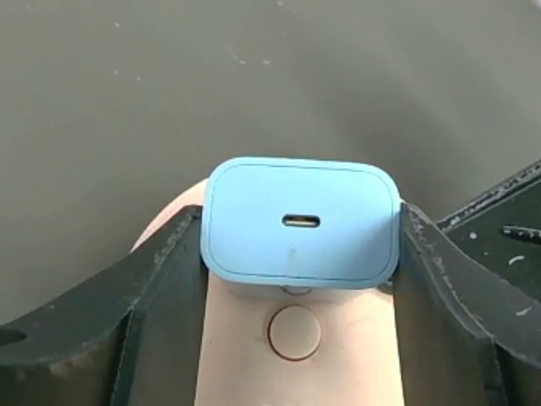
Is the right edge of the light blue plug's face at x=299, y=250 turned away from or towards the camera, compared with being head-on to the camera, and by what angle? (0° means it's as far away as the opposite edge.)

0 degrees

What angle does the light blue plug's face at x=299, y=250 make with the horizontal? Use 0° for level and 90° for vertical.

35 degrees

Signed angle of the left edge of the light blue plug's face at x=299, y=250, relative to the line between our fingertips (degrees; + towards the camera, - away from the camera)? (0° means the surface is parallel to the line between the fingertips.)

0

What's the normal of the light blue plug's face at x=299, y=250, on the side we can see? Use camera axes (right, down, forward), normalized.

x=-0.05, y=-0.12, z=-0.99

